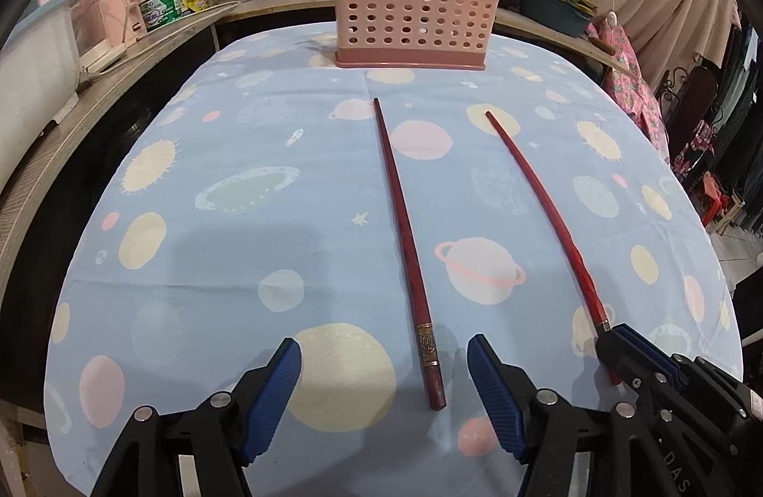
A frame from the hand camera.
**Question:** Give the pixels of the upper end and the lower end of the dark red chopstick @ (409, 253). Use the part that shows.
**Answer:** (375, 98) and (438, 410)

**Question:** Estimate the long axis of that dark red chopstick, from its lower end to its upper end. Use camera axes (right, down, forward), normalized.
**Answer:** [-0.13, -0.84, 0.52]

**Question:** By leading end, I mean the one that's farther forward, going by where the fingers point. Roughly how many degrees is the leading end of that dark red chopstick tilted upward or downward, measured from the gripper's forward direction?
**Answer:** 45° up

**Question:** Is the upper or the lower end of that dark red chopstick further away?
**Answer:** Upper

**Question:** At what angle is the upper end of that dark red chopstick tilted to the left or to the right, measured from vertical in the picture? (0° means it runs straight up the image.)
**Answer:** 11° left

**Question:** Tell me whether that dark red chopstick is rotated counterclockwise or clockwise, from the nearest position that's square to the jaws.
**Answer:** CCW

